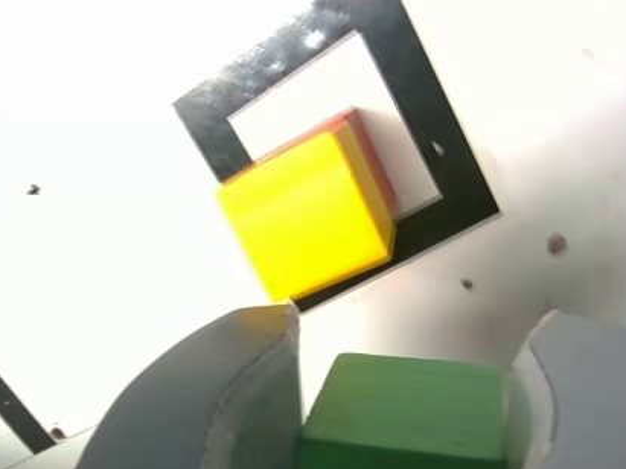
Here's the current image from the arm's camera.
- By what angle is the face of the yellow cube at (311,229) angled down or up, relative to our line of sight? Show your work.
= Normal (right, down, forward): (-0.17, 0.23, -0.96)
Result: down by 13 degrees
